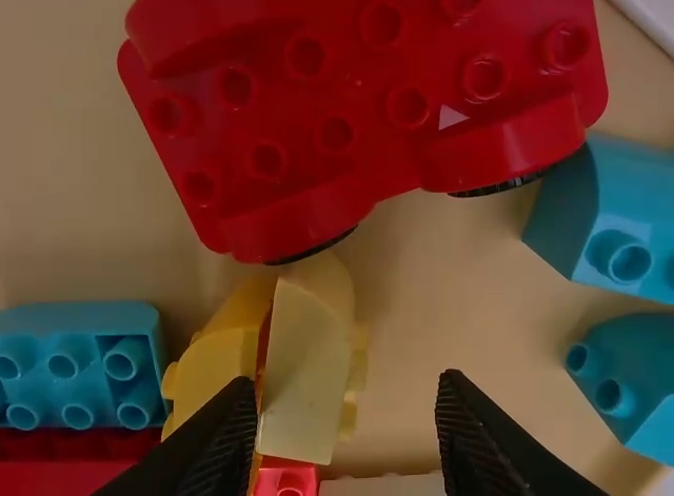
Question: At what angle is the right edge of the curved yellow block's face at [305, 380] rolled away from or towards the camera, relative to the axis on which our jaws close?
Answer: 3 degrees towards

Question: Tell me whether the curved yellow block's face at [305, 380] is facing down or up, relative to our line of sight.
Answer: down

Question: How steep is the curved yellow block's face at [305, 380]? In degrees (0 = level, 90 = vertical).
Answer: 6 degrees

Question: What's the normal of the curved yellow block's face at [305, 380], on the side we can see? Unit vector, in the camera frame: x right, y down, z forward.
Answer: x=-0.07, y=0.21, z=-0.97

